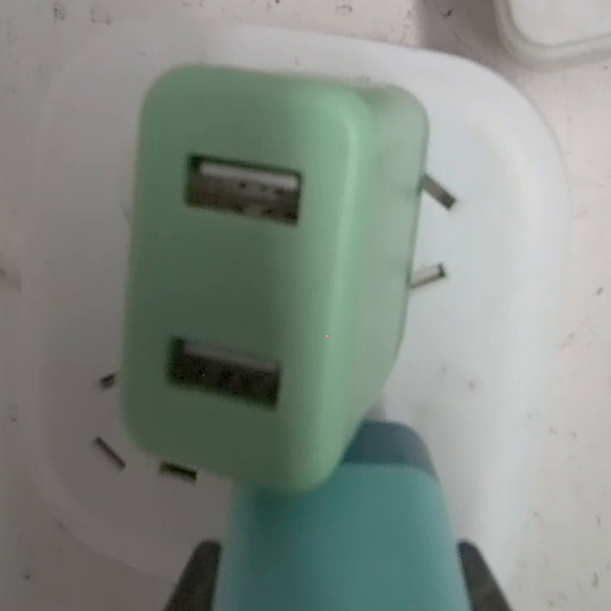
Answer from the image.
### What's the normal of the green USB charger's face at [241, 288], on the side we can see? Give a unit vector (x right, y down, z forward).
(-0.23, 0.28, -0.93)

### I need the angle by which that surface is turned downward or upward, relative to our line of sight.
16 degrees down

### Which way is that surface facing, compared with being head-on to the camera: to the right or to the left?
left

